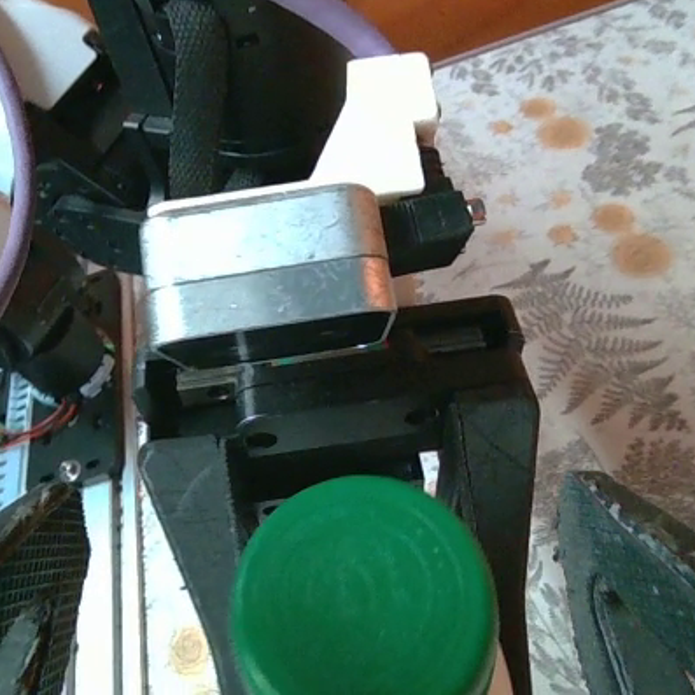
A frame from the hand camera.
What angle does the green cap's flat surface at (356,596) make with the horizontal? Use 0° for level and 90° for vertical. 8 deg
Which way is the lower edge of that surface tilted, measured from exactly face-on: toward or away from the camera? Toward the camera
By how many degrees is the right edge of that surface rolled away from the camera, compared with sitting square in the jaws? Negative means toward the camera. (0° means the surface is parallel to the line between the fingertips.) -5
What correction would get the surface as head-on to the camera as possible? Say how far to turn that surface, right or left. Turn it 3 deg right
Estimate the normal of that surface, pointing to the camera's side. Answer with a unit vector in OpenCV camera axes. [-0.07, -0.52, -0.85]
